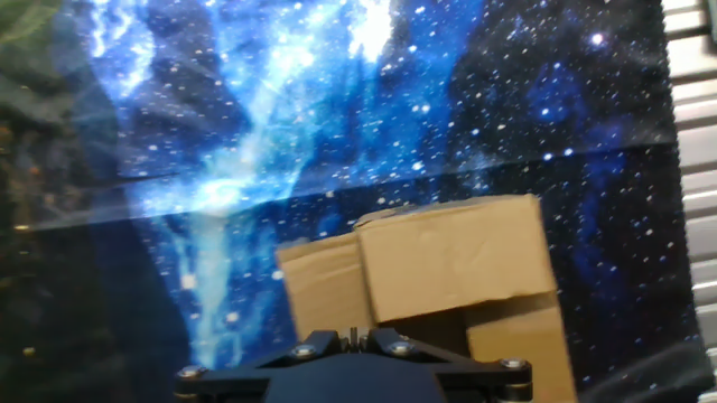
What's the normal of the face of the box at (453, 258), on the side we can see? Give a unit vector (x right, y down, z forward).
x=-0.11, y=-0.21, z=-0.97
